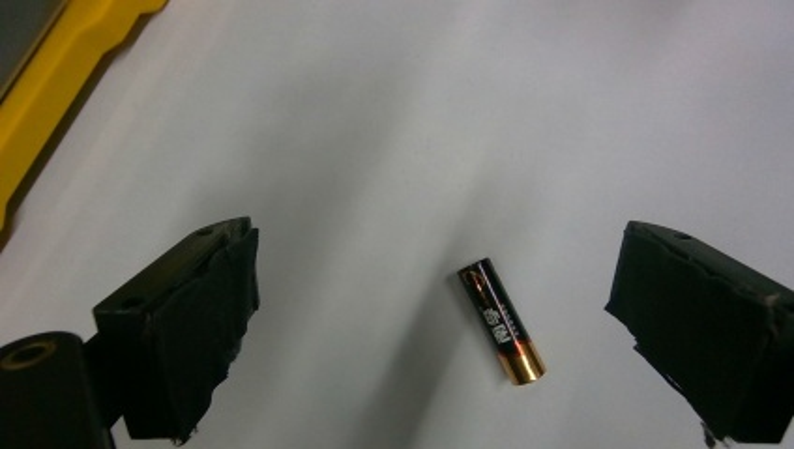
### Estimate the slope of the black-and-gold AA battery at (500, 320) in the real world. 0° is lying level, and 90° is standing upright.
1 deg.

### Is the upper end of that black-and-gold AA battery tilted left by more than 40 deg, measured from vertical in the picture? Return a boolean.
False

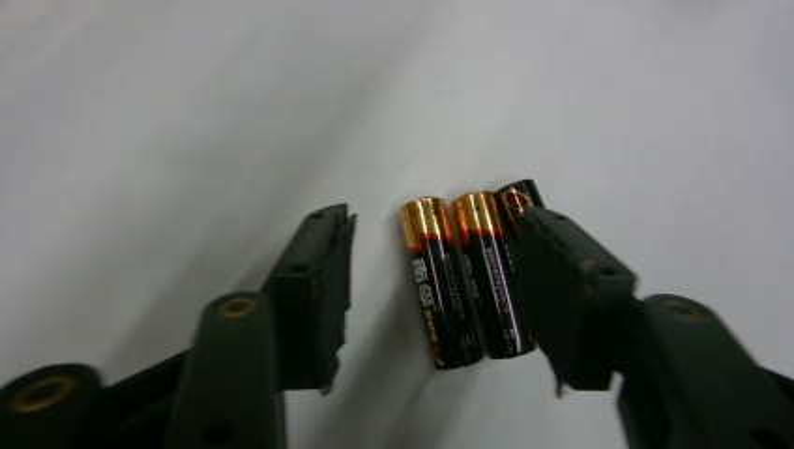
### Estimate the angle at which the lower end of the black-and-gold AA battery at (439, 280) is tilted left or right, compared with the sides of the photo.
14 deg right.

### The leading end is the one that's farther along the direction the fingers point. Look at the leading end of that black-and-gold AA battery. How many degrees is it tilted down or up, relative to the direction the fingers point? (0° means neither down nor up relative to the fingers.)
60 deg up.

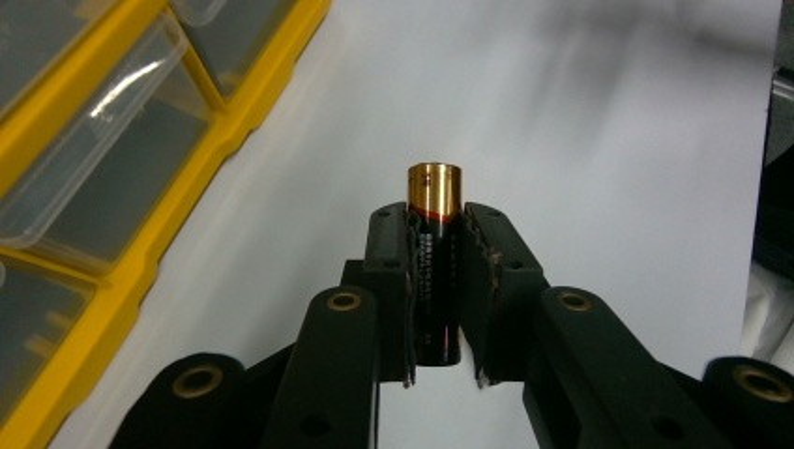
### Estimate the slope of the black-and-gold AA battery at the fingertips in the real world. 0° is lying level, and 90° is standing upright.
18 deg.

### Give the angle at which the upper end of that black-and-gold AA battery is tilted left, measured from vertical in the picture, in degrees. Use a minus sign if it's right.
0

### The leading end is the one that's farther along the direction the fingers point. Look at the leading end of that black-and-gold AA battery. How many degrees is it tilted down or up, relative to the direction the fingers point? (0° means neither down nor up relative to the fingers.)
71 deg up.

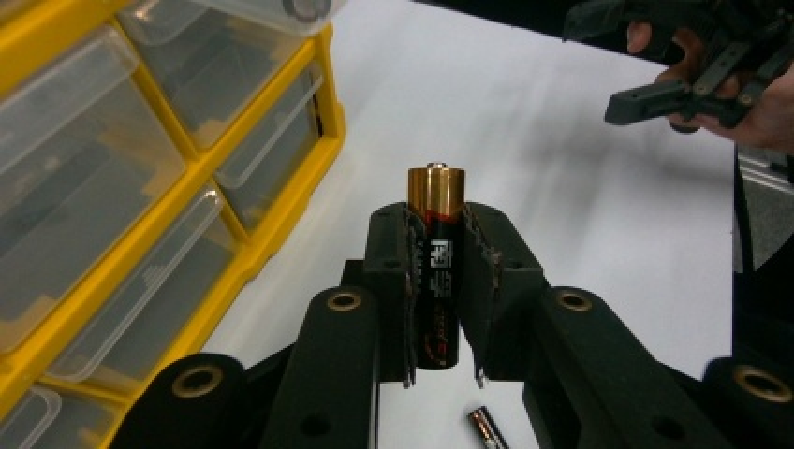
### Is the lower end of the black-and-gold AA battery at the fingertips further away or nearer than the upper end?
Further away.

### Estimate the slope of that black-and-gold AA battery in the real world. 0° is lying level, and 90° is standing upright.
38 deg.

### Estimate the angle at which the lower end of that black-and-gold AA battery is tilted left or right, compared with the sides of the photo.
1 deg left.

